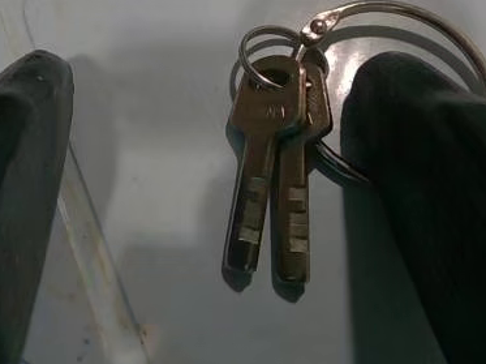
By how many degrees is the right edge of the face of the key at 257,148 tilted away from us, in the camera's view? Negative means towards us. -12
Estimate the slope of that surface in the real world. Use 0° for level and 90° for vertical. 18 degrees.
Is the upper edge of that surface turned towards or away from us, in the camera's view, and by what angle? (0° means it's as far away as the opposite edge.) 31 degrees away from us.
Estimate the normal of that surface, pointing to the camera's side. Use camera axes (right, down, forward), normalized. (-0.20, -0.46, -0.87)
